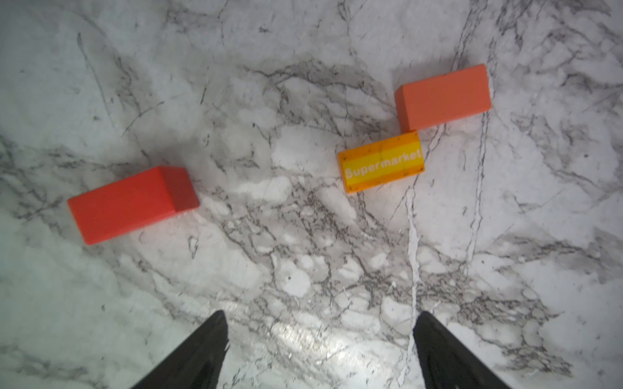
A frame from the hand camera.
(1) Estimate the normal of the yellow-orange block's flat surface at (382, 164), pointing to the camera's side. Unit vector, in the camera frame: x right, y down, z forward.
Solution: x=0.01, y=0.07, z=-1.00
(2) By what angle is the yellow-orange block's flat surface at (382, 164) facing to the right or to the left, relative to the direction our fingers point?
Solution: 2 degrees right
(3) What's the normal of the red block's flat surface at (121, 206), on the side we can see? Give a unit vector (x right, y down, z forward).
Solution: x=0.00, y=0.09, z=-1.00
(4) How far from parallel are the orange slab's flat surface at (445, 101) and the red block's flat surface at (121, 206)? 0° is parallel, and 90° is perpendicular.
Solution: 1 degree
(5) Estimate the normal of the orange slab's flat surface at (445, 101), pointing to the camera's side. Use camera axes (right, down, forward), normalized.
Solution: x=0.00, y=0.10, z=-0.99
